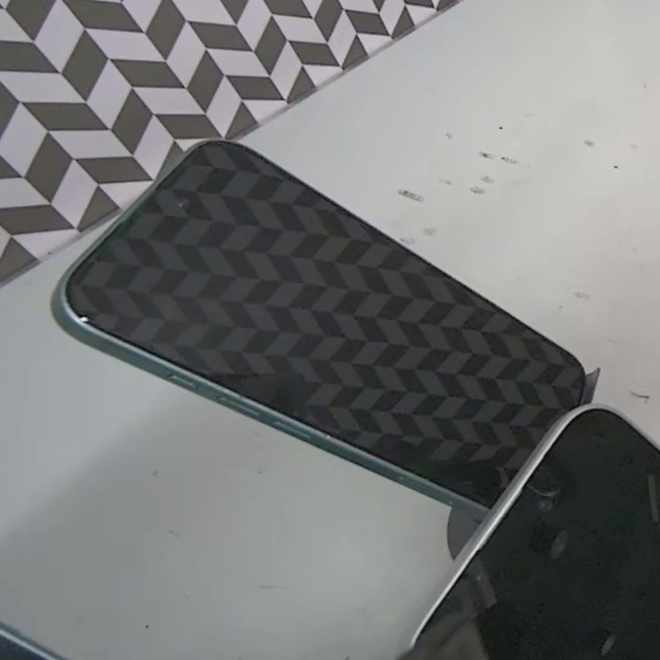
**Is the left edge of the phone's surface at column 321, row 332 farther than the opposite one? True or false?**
false

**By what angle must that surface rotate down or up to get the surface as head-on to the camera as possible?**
turn it down by 20 degrees

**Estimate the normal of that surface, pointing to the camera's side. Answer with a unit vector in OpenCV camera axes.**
(0.41, -0.32, -0.86)

